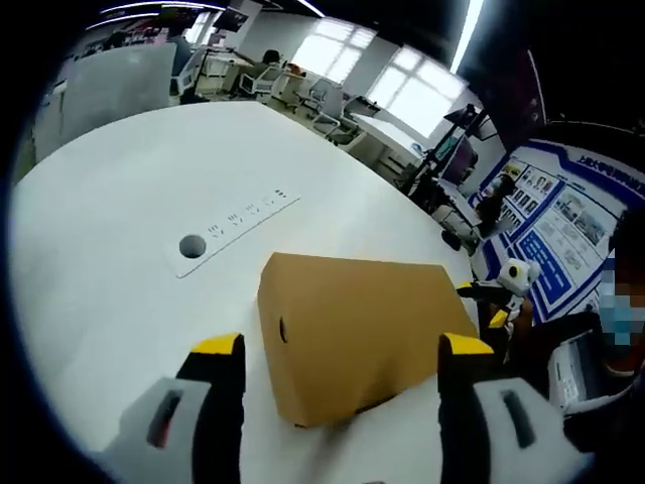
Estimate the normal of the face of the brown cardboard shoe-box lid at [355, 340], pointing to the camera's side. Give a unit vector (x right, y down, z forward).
[0.41, -0.61, -0.67]
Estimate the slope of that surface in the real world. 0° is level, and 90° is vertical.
2 deg.
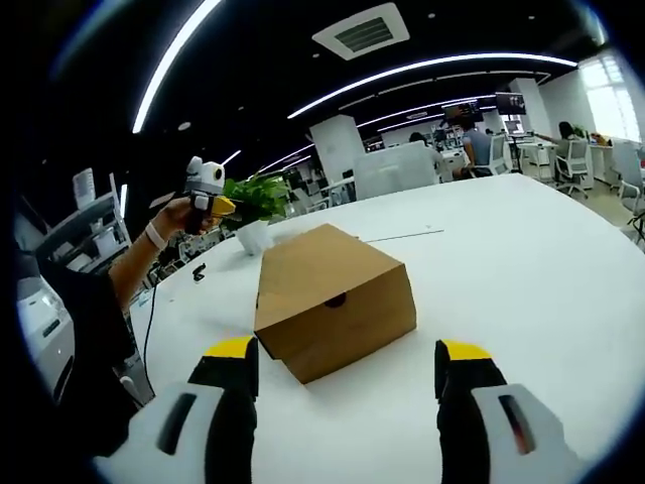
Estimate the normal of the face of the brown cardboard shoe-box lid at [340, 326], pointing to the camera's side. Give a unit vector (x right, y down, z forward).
[0.23, 0.21, -0.95]
